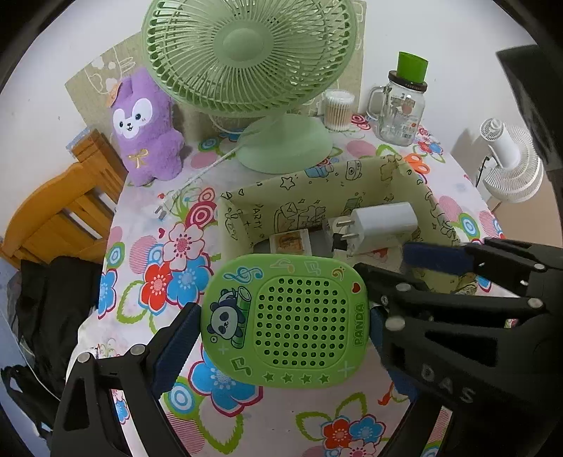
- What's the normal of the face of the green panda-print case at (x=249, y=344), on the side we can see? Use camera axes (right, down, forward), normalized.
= x=-0.01, y=-0.40, z=-0.92
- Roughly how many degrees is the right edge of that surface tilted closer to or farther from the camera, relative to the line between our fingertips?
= closer to the camera by 1 deg
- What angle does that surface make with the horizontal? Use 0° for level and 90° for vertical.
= 10 deg
